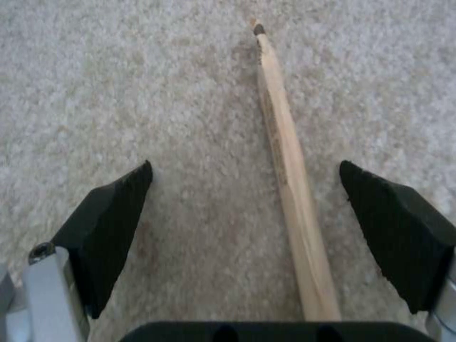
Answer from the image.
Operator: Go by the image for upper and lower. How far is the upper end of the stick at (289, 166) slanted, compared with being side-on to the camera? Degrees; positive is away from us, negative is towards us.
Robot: 24
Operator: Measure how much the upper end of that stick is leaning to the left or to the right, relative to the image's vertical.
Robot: left by 13 degrees
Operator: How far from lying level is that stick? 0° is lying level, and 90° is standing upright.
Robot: 4 degrees
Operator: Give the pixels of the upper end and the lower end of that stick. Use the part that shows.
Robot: (256, 18) and (324, 323)
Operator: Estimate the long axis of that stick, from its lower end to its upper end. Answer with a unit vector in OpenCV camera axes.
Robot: [-0.17, -0.91, 0.37]
